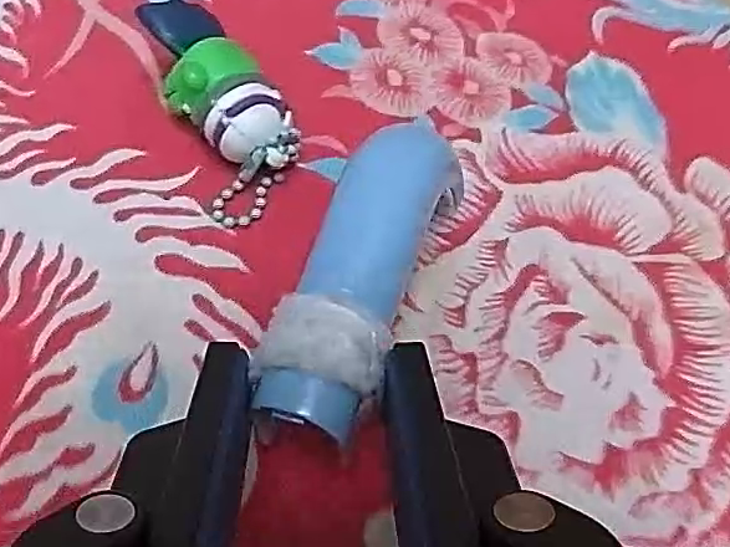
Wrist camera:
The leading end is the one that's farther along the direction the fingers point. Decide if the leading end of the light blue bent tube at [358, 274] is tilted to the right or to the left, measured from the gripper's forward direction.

right

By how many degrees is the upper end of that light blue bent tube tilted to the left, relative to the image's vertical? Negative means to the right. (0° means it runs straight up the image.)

-23

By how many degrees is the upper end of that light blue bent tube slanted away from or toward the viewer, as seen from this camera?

30° away

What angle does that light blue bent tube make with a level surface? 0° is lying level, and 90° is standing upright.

2°

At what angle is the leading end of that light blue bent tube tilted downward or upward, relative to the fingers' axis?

38° up

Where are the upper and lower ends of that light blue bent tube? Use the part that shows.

[423, 121] and [291, 426]

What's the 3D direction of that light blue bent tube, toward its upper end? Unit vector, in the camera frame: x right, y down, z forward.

(0.34, -0.81, 0.47)

